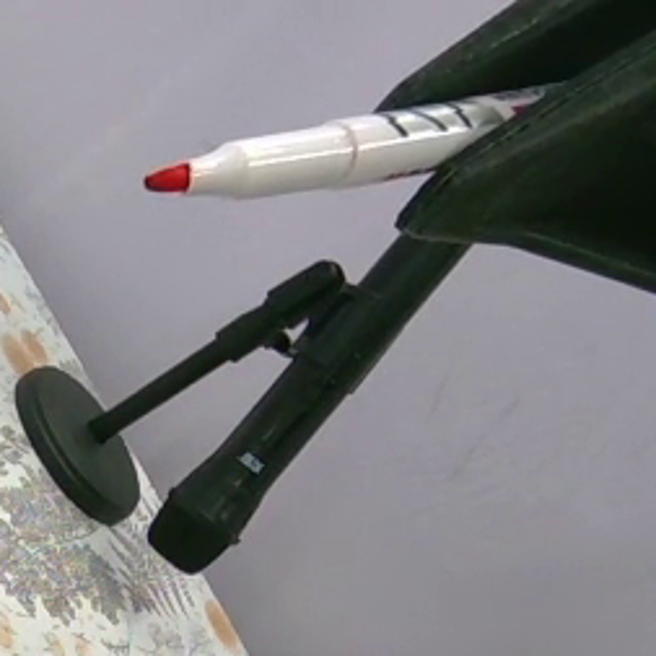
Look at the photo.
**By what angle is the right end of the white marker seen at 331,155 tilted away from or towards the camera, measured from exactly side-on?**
away from the camera by 48 deg

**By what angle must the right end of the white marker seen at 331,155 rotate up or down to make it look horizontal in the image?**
turn it down by 11 deg

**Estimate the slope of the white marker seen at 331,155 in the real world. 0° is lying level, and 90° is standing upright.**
37 deg

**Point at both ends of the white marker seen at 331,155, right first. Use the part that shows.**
542,112 and 147,191

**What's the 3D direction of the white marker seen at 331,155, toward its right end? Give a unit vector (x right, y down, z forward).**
x=0.69, y=-0.17, z=0.71

